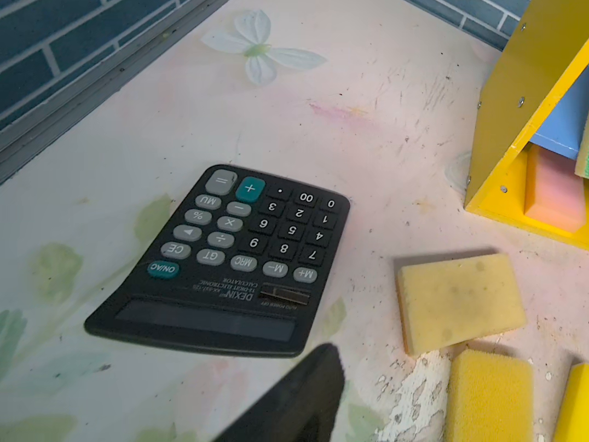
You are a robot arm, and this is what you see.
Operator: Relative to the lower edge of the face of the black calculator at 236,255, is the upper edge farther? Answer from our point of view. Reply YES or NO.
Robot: YES
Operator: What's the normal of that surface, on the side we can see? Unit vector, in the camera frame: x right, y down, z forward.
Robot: [0.07, -0.56, -0.83]
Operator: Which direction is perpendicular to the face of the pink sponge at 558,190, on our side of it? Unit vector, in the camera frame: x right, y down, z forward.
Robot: [-0.02, -0.46, -0.89]
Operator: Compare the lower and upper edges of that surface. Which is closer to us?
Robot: The lower edge.
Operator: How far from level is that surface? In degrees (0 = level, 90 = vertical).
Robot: 3 degrees.
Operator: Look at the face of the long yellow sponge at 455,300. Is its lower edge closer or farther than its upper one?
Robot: Closer.
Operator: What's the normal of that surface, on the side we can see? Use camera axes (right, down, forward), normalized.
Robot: [0.02, -0.43, -0.90]
